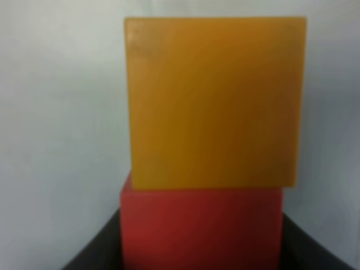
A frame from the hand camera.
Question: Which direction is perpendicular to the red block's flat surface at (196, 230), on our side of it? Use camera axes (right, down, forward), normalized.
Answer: [0.00, 0.16, -0.99]

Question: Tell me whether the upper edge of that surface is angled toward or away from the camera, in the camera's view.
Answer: toward the camera

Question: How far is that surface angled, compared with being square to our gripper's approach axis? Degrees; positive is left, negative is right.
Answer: 1

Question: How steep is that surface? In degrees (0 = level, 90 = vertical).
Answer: 2 deg

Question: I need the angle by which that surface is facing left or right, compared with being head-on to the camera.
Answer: right by 3 deg

